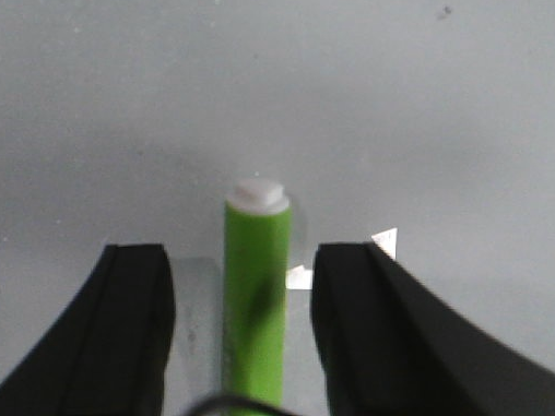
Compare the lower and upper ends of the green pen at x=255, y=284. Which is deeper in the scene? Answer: Lower
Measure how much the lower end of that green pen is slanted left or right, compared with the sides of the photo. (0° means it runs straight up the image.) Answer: Left by 3 deg
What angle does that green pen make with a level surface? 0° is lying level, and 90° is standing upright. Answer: 3 deg
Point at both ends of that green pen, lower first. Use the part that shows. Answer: x=249, y=402 and x=259, y=178
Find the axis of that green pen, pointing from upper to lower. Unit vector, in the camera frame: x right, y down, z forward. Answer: (-0.06, 0.94, 0.35)
